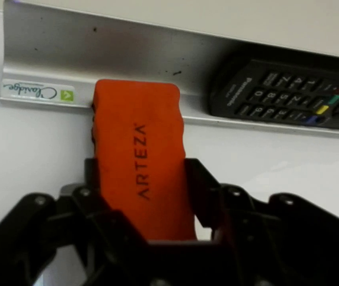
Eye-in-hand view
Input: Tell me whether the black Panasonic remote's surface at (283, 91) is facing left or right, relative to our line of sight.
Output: Right
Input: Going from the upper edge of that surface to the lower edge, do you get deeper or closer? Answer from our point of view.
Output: Deeper
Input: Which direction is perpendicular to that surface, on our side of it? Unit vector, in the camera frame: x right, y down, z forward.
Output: (0.19, 0.78, -0.59)
